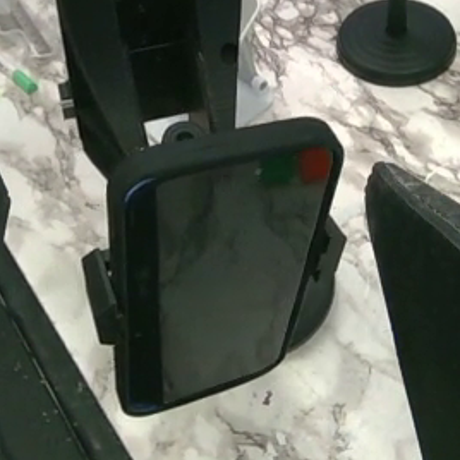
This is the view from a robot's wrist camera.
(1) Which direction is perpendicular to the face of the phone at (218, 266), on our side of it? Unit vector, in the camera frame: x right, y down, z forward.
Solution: [0.32, 0.73, -0.61]
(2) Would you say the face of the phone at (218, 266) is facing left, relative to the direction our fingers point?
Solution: no
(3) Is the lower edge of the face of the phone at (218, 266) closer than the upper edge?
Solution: no
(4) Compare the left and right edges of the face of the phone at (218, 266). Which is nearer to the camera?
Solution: the left edge
